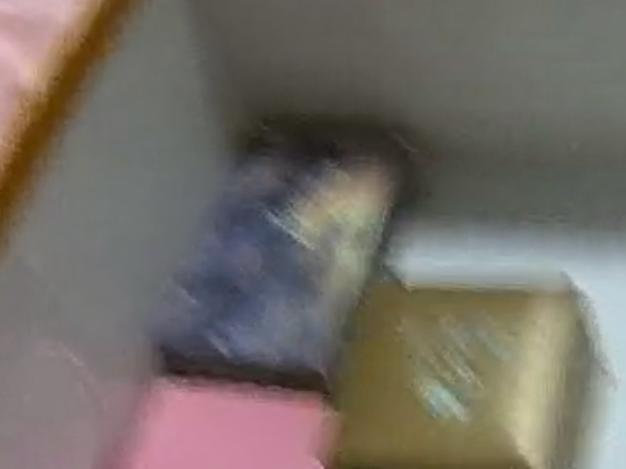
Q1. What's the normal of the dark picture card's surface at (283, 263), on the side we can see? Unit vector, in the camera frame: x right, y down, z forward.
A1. [-0.32, -0.60, -0.74]

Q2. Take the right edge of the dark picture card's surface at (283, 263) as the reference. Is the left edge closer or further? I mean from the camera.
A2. further

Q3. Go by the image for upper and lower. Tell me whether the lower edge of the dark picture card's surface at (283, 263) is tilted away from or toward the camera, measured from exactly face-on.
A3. toward the camera

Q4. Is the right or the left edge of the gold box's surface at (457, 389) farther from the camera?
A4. the left edge

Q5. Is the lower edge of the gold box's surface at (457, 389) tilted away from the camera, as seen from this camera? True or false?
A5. false

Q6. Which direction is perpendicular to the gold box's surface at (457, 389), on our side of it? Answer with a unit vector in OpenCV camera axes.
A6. [-0.36, -0.59, -0.72]

